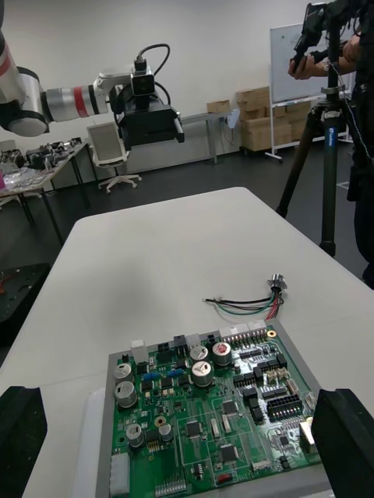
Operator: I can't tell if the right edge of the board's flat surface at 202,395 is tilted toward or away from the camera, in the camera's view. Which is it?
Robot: toward the camera
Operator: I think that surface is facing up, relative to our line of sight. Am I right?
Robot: yes
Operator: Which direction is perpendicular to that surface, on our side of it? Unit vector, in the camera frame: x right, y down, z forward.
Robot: [-0.15, -0.87, -0.47]
